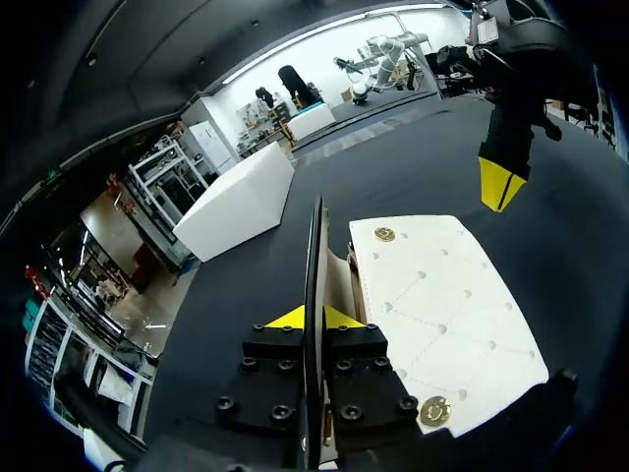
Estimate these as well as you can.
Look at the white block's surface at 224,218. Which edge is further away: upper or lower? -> Lower
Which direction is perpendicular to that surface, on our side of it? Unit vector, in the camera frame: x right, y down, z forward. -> x=-0.01, y=0.58, z=-0.81
